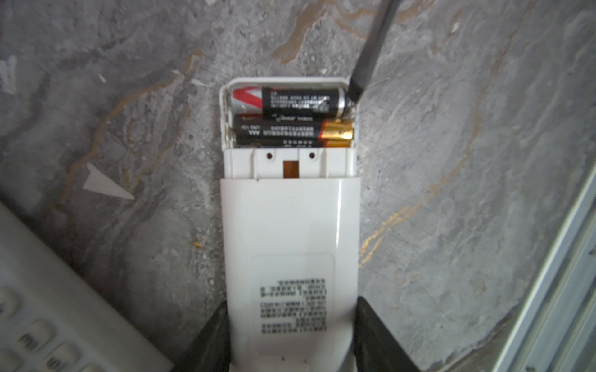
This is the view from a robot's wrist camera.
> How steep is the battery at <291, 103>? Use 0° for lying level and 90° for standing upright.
8°
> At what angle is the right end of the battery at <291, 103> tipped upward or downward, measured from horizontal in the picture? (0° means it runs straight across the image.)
3° downward
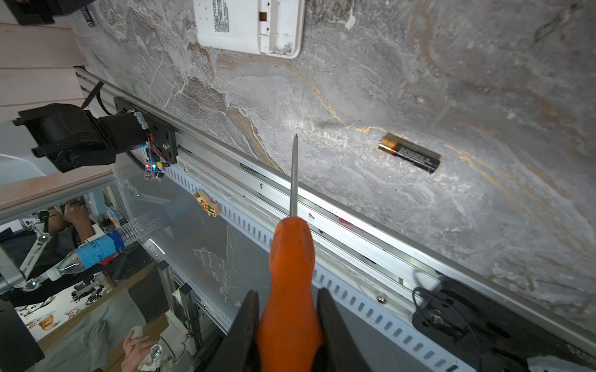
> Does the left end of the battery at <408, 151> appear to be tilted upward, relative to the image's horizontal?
yes
